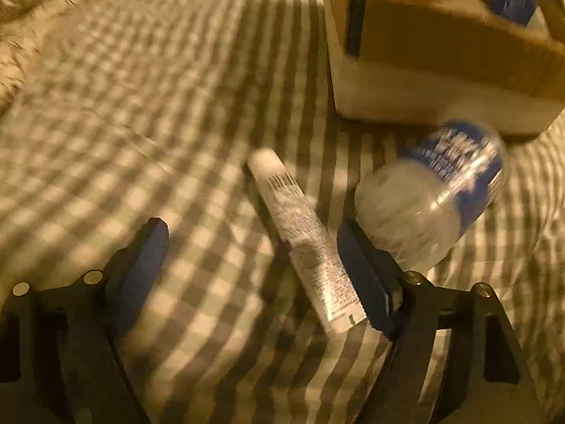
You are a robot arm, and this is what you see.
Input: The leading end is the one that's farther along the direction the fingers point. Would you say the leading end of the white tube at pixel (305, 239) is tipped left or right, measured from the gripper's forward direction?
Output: Left.
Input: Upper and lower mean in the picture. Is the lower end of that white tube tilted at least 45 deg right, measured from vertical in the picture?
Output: Nope.
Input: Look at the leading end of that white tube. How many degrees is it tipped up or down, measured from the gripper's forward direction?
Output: 38 deg up.
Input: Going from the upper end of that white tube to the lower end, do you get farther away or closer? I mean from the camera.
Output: Closer.
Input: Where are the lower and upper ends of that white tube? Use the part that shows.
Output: (351, 328) and (258, 149)
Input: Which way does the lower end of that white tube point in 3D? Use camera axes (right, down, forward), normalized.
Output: [0.43, 0.84, -0.32]
